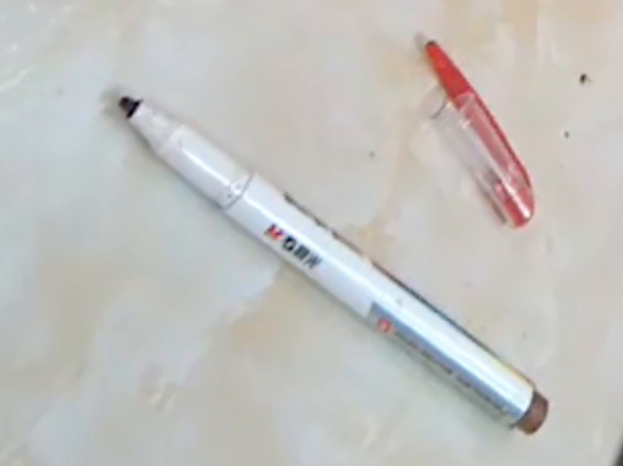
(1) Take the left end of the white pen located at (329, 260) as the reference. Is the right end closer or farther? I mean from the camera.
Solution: Farther
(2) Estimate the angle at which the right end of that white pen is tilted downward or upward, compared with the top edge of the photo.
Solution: Down by 37°
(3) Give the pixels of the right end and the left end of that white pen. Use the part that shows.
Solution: (544, 421) and (112, 98)
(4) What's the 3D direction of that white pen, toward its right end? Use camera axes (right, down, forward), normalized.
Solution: (0.75, 0.54, 0.39)
